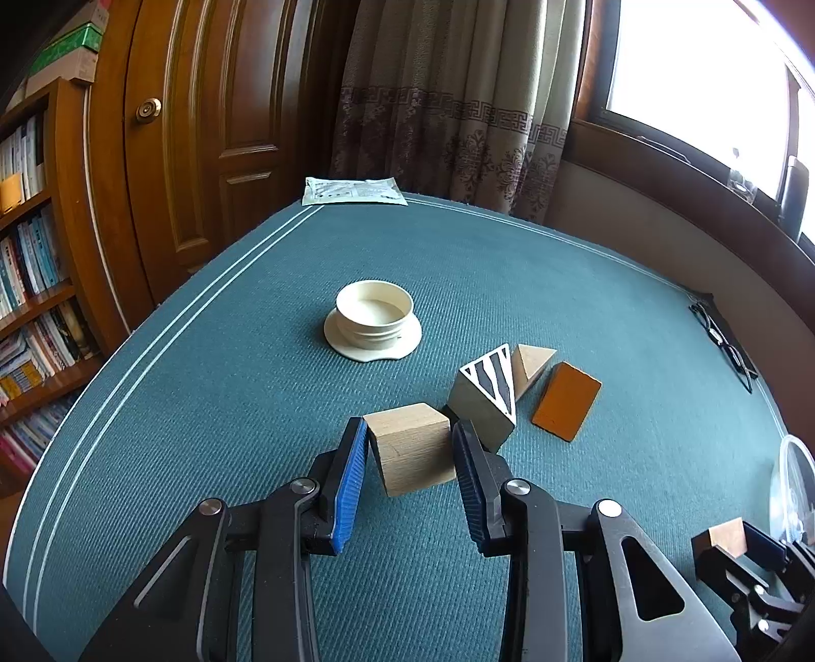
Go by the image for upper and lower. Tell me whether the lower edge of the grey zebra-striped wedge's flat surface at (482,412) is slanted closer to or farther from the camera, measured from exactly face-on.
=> farther
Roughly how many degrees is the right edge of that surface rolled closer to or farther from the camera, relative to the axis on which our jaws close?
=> 54 degrees closer
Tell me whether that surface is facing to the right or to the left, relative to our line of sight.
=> left
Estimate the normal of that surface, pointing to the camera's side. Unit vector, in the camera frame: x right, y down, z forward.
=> [-0.81, 0.28, -0.52]
